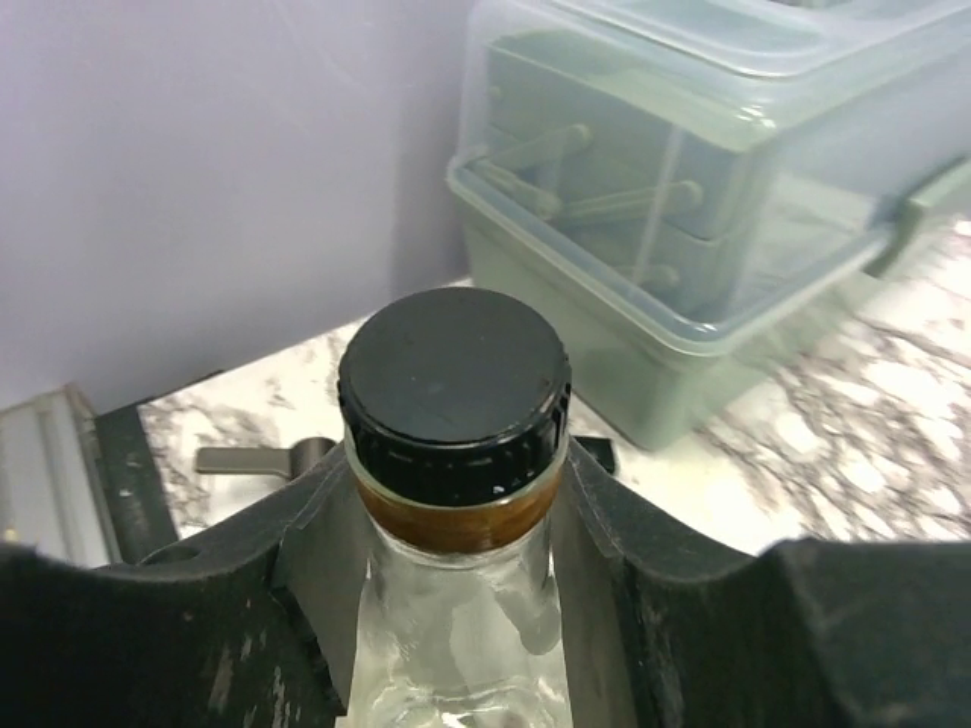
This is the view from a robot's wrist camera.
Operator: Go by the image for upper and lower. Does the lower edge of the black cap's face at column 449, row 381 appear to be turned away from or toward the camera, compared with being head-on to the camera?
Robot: Toward the camera.
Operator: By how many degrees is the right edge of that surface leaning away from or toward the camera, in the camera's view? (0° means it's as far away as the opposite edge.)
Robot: Toward the camera by 5°.
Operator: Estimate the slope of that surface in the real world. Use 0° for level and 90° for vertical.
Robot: 1°.
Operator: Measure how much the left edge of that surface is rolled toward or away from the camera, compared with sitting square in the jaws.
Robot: Toward the camera by 1°.
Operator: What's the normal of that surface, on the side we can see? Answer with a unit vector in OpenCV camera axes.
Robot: (-0.01, -0.70, -0.72)
